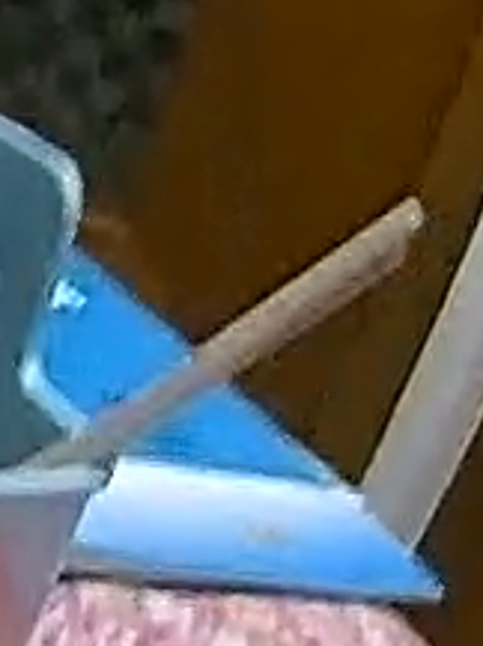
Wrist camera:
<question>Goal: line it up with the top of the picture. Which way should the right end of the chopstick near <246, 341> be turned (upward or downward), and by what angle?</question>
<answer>turn it down by 35 deg</answer>
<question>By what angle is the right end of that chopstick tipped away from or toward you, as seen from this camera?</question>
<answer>toward by 3 deg</answer>
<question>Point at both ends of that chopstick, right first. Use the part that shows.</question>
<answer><427, 215> and <63, 466></answer>
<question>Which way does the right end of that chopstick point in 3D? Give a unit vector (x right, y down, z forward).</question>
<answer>x=0.83, y=-0.56, z=-0.05</answer>
